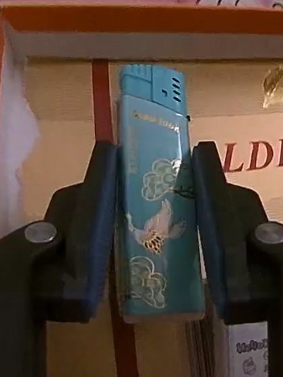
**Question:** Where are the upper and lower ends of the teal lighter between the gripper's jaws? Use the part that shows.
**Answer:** column 154, row 63 and column 162, row 320

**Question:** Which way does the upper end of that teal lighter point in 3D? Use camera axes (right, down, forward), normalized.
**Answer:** x=-0.01, y=-0.97, z=0.25

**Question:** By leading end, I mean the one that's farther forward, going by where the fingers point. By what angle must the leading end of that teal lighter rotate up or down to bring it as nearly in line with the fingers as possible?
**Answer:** turn it down by 40°

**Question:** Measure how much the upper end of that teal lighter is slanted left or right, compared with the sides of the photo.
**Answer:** left by 2°

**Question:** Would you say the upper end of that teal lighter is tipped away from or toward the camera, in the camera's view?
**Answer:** away from the camera

